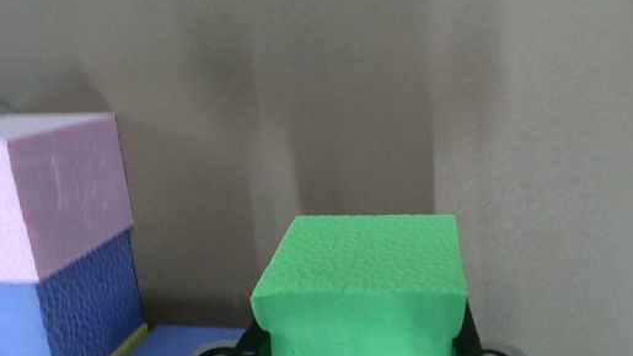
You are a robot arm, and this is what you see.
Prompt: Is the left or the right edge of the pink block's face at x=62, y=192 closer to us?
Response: Left.

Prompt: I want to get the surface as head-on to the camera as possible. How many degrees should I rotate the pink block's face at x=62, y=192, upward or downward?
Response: Turn it up by 1 deg.

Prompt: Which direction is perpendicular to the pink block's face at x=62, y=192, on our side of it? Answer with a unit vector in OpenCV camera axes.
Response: x=0.96, y=0.00, z=-0.28

